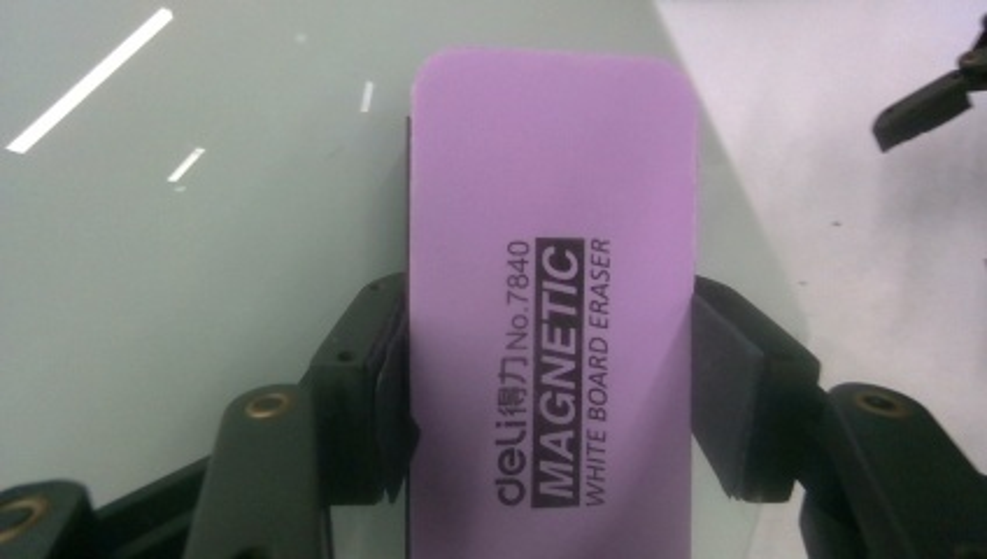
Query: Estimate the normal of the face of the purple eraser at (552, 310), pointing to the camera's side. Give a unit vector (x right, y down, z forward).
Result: [0.09, -0.02, -1.00]
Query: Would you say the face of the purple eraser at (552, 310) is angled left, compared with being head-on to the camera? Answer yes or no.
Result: No
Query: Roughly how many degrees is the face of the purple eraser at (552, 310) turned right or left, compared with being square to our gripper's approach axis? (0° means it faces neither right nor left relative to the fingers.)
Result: Right by 5 degrees
